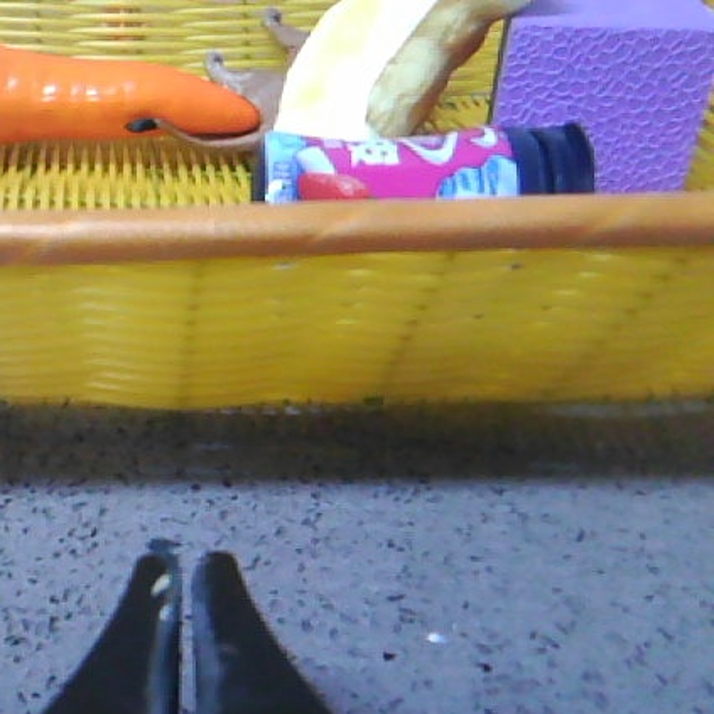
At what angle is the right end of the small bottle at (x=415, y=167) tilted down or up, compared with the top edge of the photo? 2 deg up.
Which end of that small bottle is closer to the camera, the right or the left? Left.
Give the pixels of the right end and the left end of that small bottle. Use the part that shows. (x=597, y=161) and (x=253, y=173)
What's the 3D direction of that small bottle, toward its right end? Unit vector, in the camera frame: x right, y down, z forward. x=0.99, y=-0.02, z=0.16
